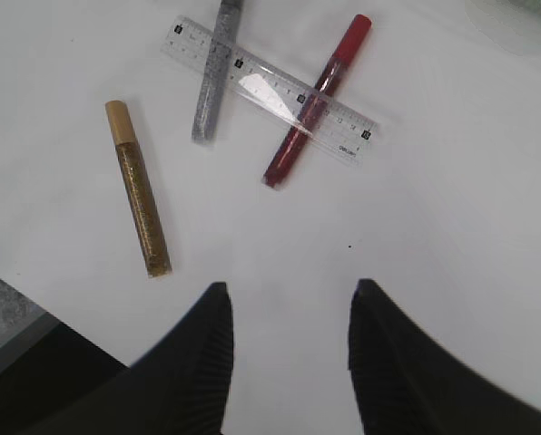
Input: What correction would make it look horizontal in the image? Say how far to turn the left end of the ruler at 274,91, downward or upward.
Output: Turn it down by 31 degrees.
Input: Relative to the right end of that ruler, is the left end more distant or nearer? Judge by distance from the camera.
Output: More distant.
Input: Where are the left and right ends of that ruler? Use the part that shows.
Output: 171,28 and 368,148
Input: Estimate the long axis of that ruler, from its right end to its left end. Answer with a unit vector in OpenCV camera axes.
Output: x=-0.83, y=-0.54, z=0.14
